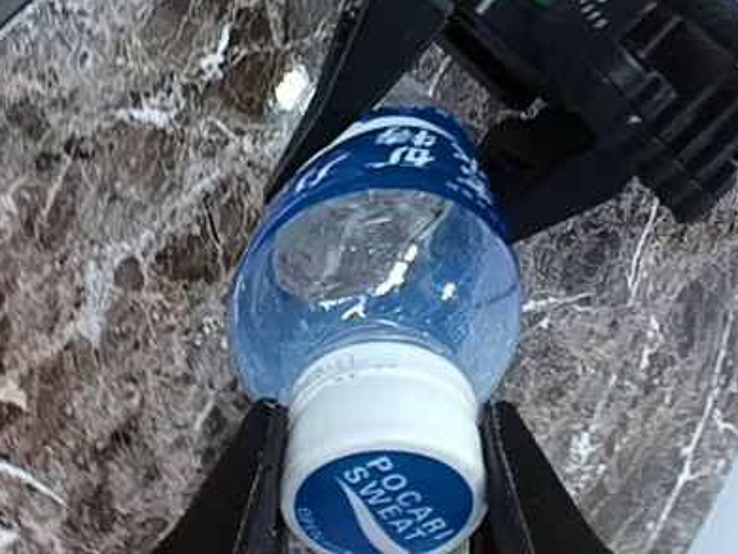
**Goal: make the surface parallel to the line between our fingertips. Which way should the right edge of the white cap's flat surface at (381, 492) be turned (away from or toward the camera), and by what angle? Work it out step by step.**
Normal (right, down, forward): x=-0.01, y=0.48, z=-0.88
Line between the fingertips: x=1.00, y=0.00, z=-0.03
Result: turn it toward the camera by 1°

